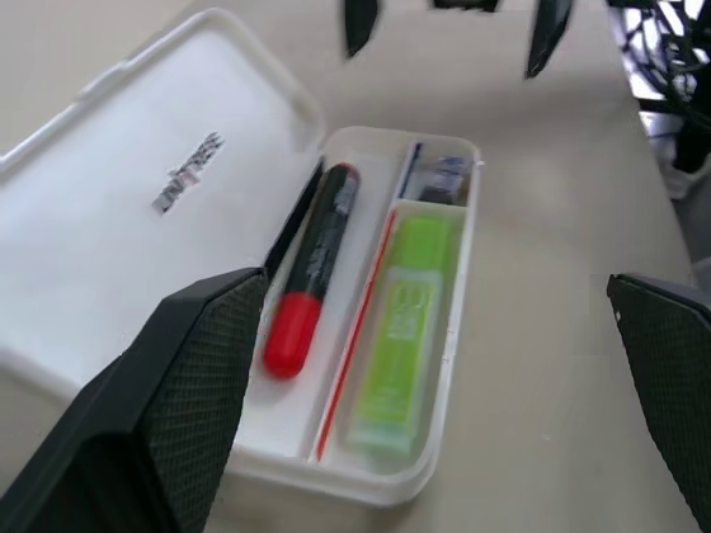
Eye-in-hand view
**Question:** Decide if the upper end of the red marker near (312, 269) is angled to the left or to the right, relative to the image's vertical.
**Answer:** right

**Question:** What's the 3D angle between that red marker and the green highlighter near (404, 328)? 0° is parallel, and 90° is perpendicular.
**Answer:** 2°

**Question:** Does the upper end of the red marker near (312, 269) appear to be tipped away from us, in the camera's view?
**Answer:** yes

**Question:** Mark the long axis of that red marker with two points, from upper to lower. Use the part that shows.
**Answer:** (345, 163) and (279, 378)

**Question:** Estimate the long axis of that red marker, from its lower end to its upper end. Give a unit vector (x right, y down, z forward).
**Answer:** (0.17, -0.76, 0.62)

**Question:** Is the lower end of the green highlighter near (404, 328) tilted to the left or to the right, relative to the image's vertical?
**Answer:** left

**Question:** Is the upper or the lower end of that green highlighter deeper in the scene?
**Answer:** upper

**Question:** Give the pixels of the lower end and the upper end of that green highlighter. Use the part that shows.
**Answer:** (384, 452) and (423, 212)

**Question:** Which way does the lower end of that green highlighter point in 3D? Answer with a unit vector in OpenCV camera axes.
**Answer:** (-0.20, 0.74, -0.64)

